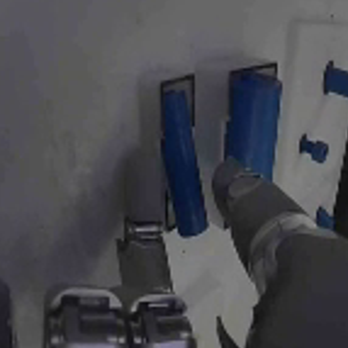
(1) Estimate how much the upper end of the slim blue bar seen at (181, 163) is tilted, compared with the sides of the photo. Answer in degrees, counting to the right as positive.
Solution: -8
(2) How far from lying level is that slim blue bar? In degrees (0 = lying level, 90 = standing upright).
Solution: 12 degrees
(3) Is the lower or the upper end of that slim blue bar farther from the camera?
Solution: lower
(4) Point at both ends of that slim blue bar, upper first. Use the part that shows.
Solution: (170, 90) and (192, 236)
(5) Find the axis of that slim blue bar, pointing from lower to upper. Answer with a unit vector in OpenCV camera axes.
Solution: x=-0.19, y=-0.95, z=-0.23
